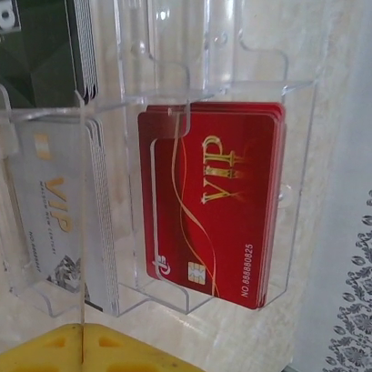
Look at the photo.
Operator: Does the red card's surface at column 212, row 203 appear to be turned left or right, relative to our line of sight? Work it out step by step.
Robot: Normal (right, down, forward): (-0.36, 0.39, -0.85)
Result: Left.
